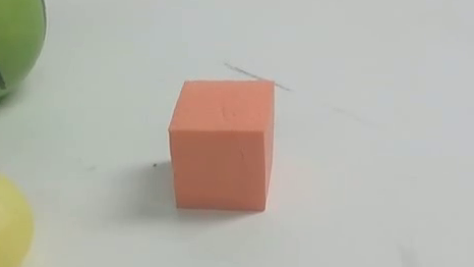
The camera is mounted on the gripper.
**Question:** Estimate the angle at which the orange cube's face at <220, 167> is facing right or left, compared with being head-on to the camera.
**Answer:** Left by 10 deg.

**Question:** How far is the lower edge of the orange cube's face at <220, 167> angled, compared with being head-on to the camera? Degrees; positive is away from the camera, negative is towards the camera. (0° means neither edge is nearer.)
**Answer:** 39

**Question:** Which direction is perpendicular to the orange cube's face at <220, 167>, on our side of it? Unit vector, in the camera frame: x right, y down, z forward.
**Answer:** [-0.13, 0.59, -0.80]

